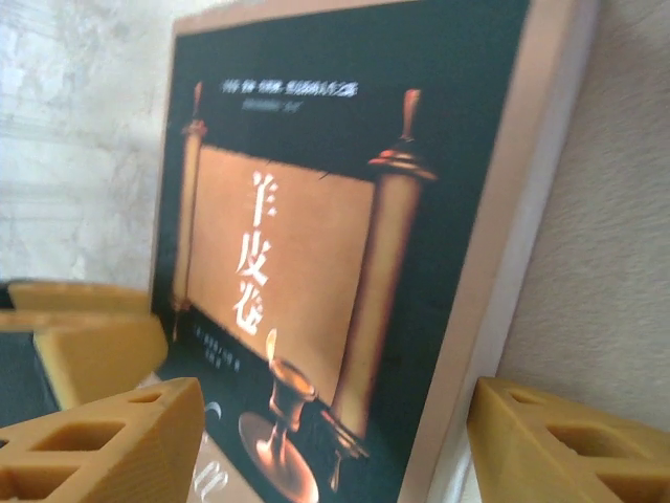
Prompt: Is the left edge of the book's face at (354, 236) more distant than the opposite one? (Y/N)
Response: Y

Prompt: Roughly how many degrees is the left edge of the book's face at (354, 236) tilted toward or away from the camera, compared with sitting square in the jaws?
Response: Away from the camera by 42 degrees

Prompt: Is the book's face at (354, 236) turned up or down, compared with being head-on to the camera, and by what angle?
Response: Down by 1 degree

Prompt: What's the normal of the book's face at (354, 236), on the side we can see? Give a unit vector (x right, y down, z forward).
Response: (-0.68, 0.04, -0.73)

